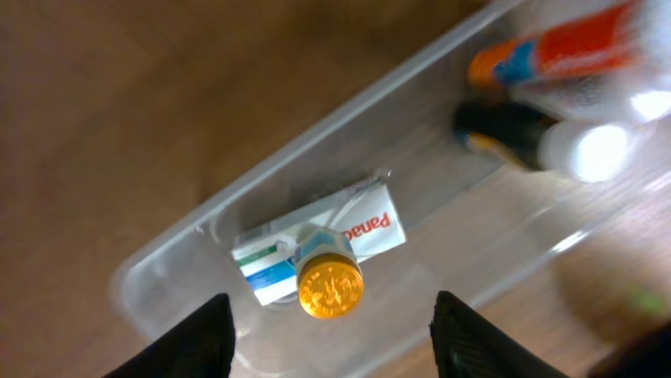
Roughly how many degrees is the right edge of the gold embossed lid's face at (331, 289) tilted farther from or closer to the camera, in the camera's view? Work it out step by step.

Normal (right, down, forward): [0.07, 0.19, -0.98]
Result: 4° farther from the camera

